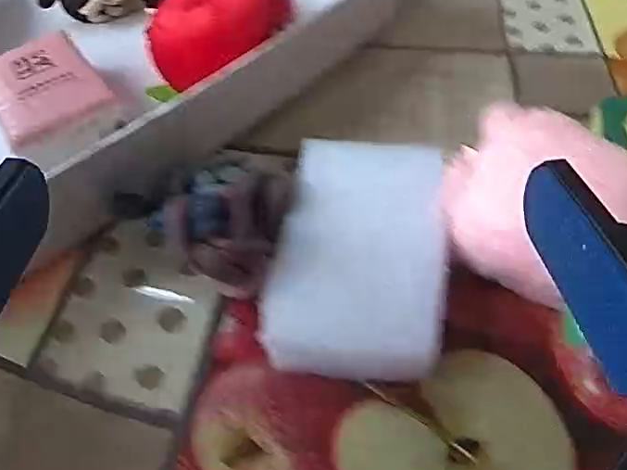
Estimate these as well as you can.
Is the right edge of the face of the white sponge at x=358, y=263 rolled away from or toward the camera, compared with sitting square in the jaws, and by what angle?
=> 4° toward
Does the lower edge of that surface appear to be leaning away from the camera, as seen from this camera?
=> No
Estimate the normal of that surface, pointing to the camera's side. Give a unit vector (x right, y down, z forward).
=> (-0.03, -0.59, -0.80)
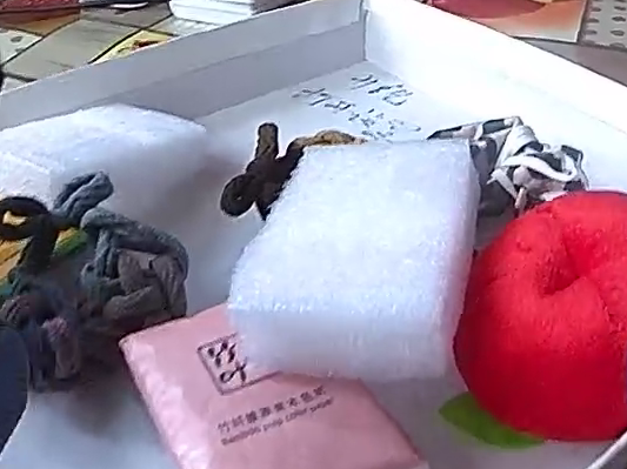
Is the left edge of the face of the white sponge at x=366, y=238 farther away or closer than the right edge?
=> Farther away
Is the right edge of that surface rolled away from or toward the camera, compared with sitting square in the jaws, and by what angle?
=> 7° toward
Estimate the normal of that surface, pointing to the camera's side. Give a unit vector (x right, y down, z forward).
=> (-0.12, -0.84, -0.53)
